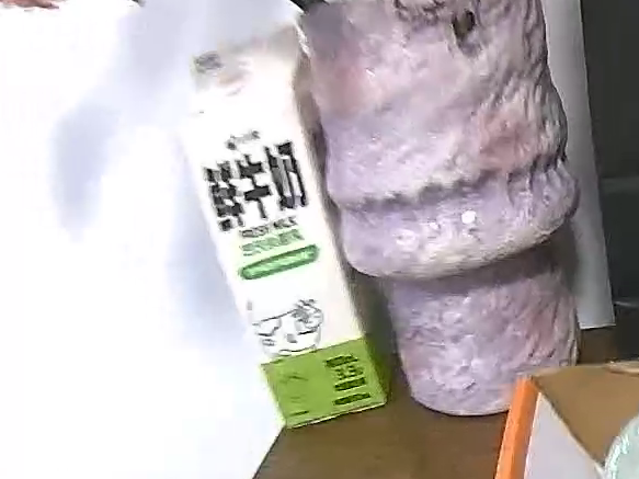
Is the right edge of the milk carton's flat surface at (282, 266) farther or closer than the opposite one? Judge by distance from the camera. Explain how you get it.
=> Normal (right, down, forward): [-0.22, 0.34, -0.91]
Result: Closer
